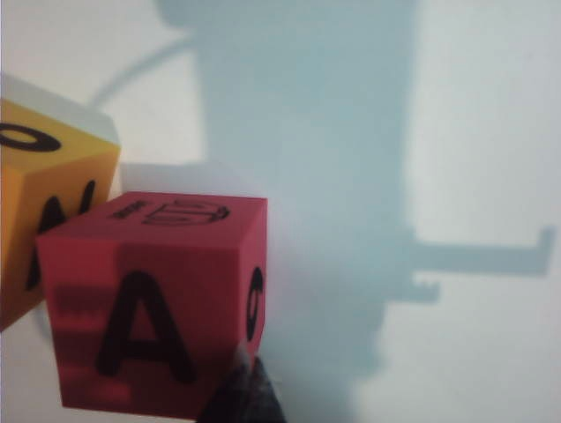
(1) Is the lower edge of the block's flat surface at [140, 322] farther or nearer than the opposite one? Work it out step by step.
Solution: Normal (right, down, forward): x=-0.07, y=0.28, z=-0.96
Result: Farther
